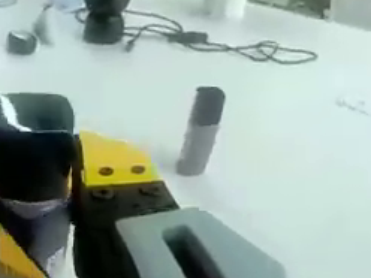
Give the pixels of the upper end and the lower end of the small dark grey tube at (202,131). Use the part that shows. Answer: (213,87) and (188,176)
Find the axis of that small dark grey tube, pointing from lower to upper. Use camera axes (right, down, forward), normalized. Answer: (0.19, -0.85, -0.49)
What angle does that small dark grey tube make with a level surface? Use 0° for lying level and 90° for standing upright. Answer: 85°.
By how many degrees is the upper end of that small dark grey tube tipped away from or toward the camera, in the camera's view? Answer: 28° toward the camera.
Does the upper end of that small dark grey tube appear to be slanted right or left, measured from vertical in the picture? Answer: Right.
